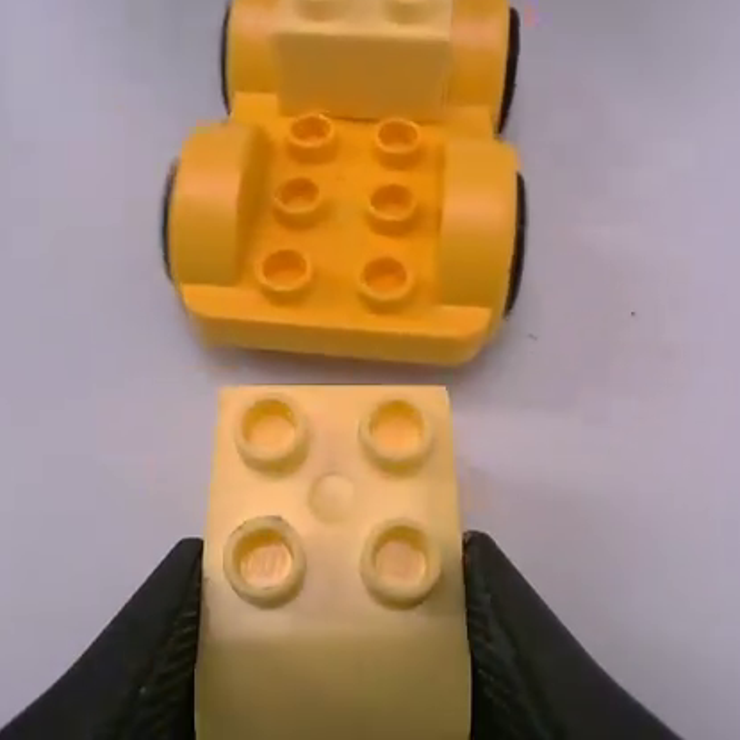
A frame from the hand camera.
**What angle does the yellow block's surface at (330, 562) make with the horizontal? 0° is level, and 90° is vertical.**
4°

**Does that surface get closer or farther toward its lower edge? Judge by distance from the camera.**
Closer

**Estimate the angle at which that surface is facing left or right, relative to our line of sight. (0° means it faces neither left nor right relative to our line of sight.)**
0°

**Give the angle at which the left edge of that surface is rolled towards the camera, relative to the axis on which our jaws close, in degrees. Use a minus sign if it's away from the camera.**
1

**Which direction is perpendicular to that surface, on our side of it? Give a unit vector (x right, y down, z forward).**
(0.05, -0.43, -0.90)

